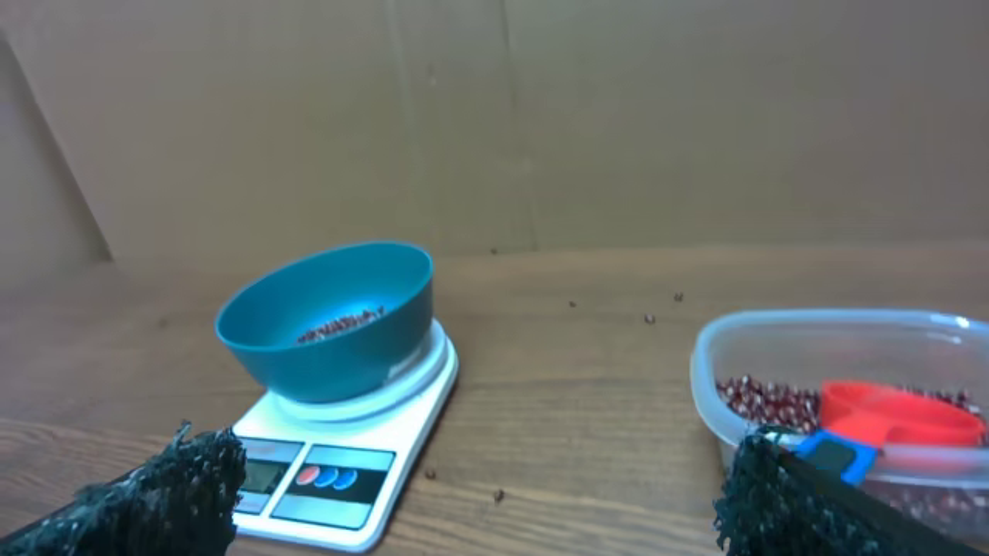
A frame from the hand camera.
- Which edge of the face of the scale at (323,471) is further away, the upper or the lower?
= upper
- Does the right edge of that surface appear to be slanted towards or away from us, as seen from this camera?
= towards
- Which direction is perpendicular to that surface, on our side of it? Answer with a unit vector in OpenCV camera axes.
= x=-0.18, y=-0.83, z=-0.53
